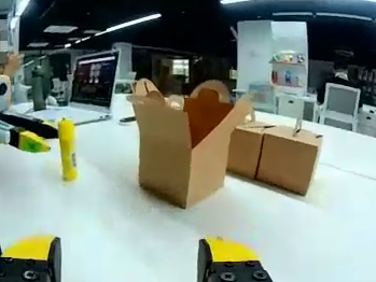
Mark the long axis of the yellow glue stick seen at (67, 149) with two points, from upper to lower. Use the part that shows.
(65, 118) and (70, 180)
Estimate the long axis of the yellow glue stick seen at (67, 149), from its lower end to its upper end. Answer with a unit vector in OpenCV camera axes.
(0.05, -0.97, -0.24)
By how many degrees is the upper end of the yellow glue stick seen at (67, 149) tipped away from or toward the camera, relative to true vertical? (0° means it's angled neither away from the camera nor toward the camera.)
2° away.
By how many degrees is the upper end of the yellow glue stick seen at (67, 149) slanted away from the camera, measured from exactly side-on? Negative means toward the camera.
-16
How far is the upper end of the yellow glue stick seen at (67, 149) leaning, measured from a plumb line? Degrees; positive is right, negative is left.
1
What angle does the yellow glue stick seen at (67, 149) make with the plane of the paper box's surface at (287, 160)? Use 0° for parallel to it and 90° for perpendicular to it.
2°.
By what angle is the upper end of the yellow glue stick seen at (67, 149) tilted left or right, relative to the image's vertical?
4° left.
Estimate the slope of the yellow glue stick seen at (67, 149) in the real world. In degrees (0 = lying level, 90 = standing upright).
88°.
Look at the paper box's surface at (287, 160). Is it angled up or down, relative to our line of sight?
Down.
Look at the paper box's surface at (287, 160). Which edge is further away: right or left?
Left.
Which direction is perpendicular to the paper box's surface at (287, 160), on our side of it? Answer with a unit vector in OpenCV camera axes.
(-0.62, 0.18, -0.76)
